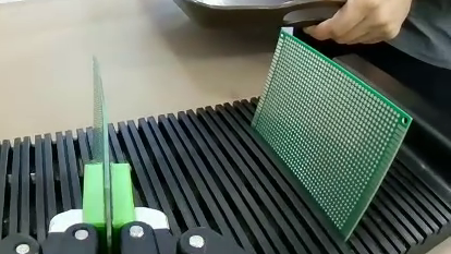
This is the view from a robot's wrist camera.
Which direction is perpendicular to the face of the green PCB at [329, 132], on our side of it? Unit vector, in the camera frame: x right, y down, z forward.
[-0.86, -0.03, -0.50]
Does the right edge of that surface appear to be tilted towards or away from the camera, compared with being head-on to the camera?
towards
